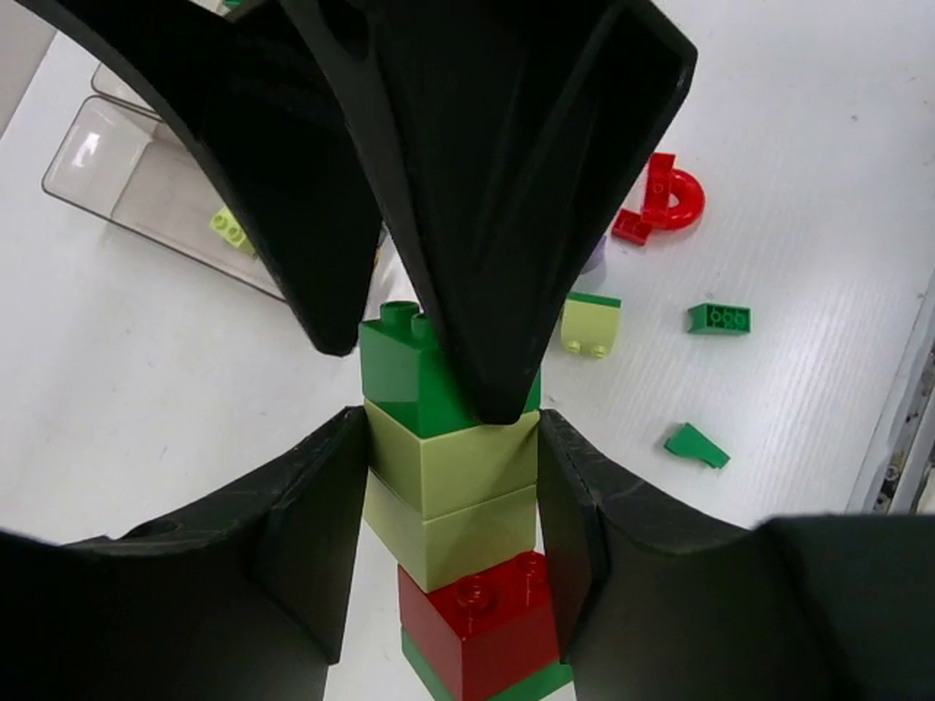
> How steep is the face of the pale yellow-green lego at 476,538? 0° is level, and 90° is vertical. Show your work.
Normal (right, down, forward): x=0.49, y=0.23, z=-0.84
Up: x=-0.18, y=-0.17, z=-0.97
Result: 47°.
